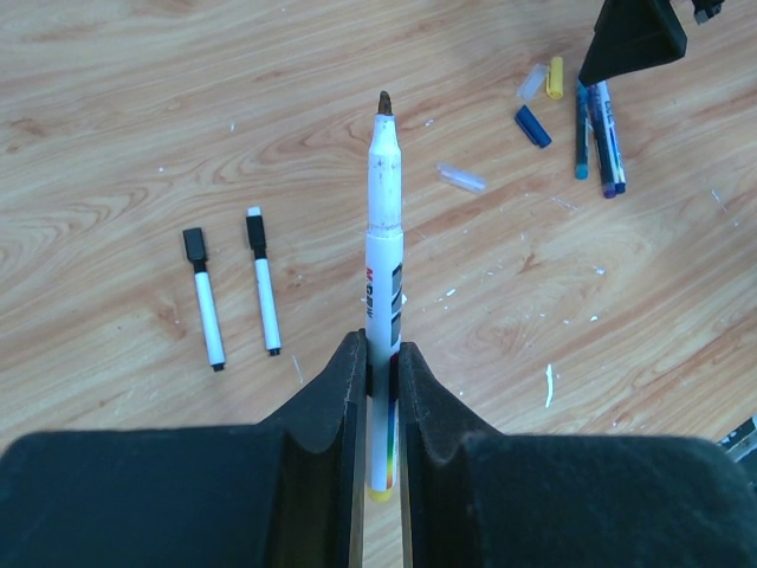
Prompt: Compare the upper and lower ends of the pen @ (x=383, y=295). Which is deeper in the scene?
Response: lower

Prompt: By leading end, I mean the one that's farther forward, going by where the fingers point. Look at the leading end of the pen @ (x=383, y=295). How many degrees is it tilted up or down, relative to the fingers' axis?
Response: up by 64°

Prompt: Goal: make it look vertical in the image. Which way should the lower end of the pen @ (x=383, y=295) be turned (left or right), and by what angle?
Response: 0°

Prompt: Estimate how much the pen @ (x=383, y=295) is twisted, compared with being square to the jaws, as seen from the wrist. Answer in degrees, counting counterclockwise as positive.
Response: 1

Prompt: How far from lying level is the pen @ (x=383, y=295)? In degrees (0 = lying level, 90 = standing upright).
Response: 37°

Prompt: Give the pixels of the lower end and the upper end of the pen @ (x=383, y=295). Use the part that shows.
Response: (x=383, y=501) and (x=383, y=91)

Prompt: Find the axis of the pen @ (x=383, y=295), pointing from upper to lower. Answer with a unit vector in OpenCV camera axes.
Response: (0.00, 0.92, 0.40)

